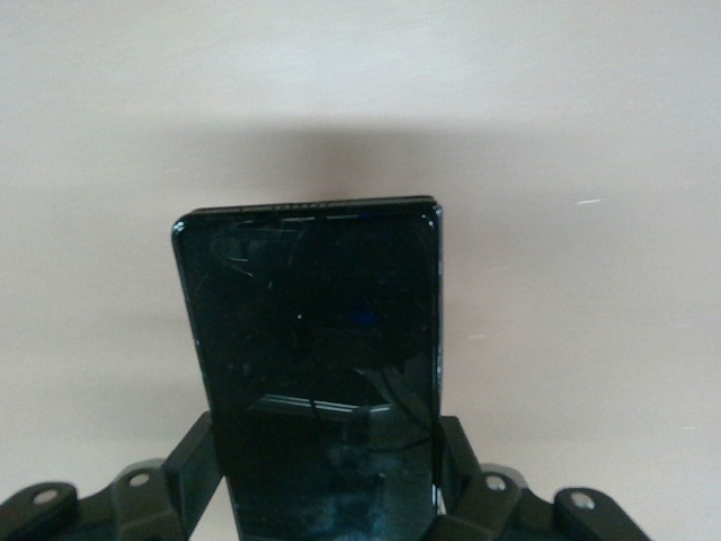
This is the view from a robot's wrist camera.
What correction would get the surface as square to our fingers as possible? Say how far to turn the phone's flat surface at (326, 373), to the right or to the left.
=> Turn it to the right by 3 degrees
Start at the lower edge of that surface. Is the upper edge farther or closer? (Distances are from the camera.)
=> Closer
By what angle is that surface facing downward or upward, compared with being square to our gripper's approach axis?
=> Downward by 12 degrees
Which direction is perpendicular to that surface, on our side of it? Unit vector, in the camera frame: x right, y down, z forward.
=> x=-0.05, y=0.32, z=-0.95
